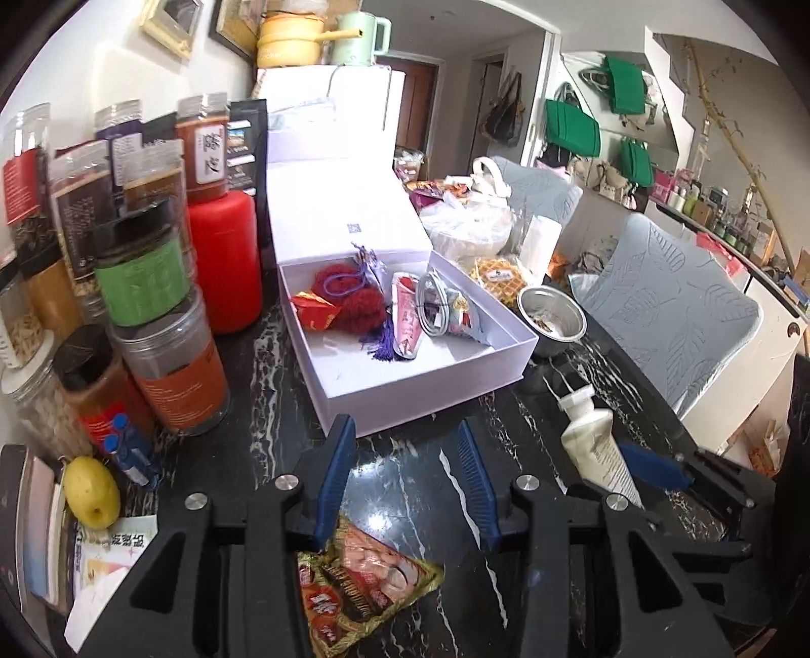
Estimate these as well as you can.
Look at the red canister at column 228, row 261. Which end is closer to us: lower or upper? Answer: the upper end
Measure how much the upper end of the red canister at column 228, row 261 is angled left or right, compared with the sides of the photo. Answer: left by 9°
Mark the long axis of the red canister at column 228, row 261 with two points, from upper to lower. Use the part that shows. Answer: column 220, row 193 and column 242, row 329
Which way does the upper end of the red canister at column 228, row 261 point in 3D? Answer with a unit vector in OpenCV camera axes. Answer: (0.10, -0.81, -0.57)
